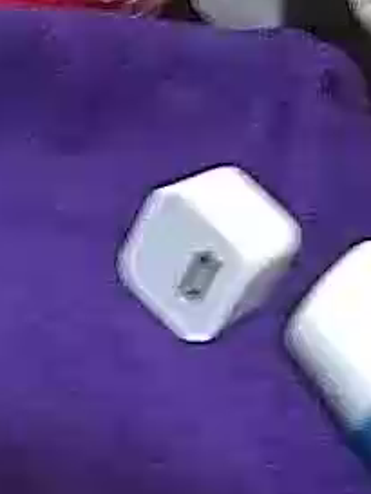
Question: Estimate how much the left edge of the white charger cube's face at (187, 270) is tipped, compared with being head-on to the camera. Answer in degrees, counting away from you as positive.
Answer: 24

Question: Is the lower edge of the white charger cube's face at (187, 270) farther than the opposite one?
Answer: Yes

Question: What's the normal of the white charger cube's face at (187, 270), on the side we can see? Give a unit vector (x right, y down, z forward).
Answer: [-0.40, 0.22, -0.89]

